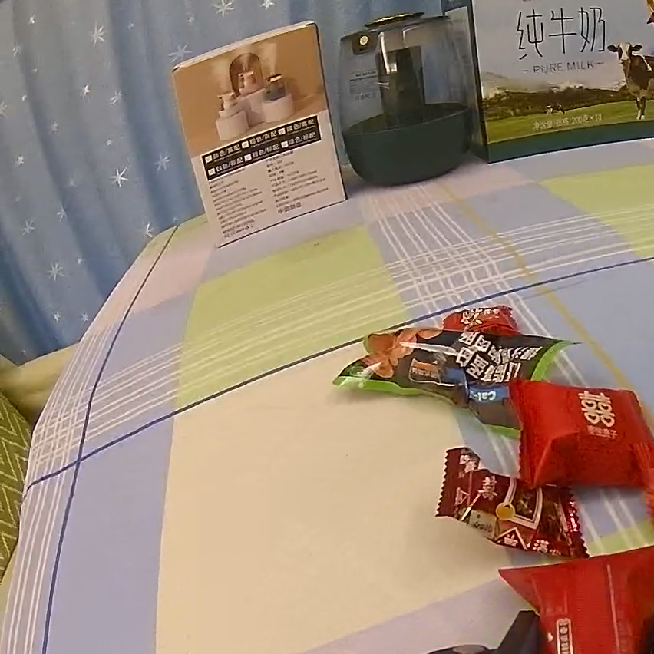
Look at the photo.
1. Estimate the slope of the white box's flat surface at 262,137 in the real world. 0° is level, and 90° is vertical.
87 degrees
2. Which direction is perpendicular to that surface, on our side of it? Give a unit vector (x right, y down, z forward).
x=0.12, y=0.41, z=-0.91
